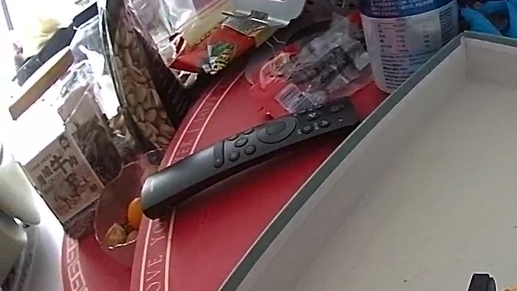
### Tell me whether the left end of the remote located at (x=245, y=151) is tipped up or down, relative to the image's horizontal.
Down

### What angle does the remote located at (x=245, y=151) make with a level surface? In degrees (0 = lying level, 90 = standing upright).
0 degrees

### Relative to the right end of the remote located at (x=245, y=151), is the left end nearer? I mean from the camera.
No

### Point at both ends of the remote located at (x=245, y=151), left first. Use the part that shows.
(x=139, y=204) and (x=357, y=105)

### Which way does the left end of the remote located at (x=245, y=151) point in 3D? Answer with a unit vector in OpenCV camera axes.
x=-0.92, y=0.36, z=0.15

